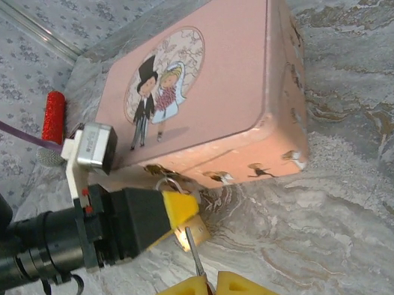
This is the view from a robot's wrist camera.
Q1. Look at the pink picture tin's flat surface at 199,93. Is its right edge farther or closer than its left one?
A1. Closer

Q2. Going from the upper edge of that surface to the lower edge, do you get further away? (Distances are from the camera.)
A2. No

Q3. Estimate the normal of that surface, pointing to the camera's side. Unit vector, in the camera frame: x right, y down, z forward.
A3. (-0.63, -0.42, -0.66)

